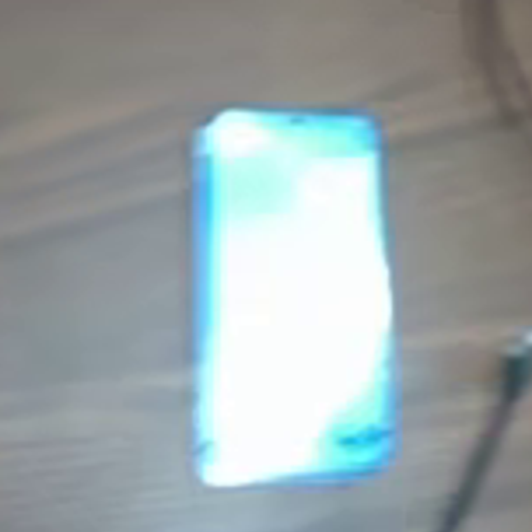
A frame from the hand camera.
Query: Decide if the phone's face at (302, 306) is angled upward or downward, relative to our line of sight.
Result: up
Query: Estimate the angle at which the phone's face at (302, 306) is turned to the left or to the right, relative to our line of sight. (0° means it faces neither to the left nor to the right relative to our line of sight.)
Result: 12° right
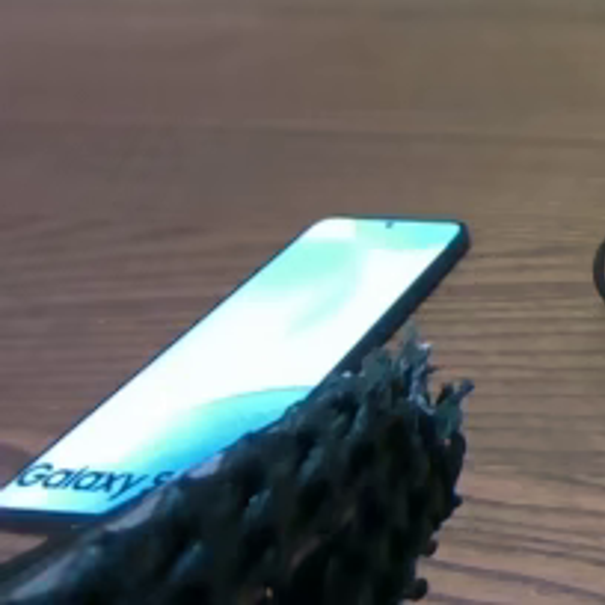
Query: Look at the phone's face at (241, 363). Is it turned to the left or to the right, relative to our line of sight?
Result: left
